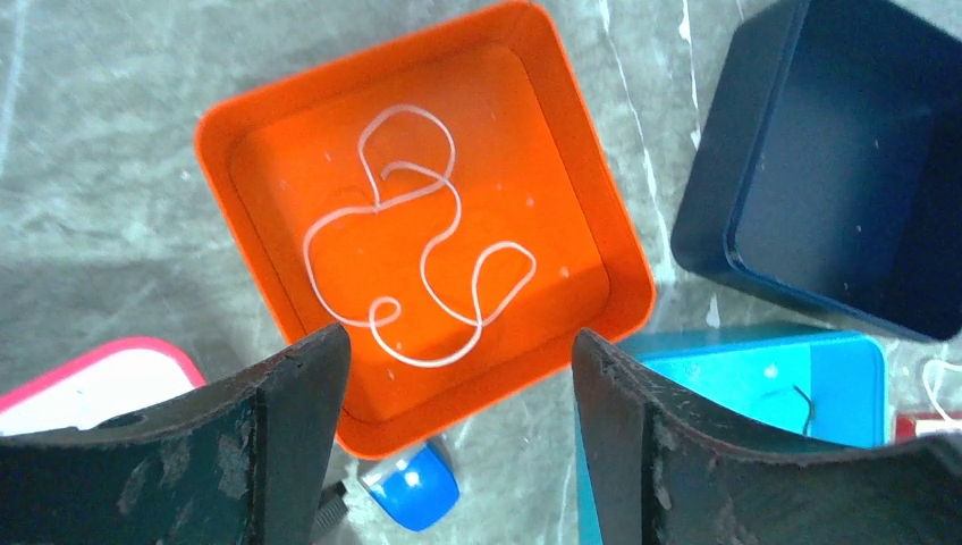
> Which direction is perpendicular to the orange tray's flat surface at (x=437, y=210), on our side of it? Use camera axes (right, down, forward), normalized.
x=0.21, y=0.04, z=-0.98
